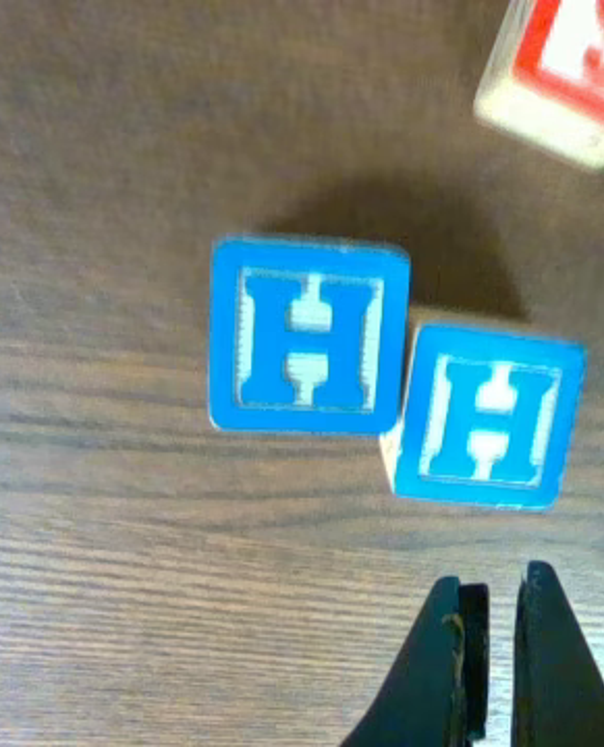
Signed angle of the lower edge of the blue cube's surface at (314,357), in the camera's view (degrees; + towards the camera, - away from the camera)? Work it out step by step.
Normal (right, down, forward): (-0.03, 0.19, -0.98)
Result: -10
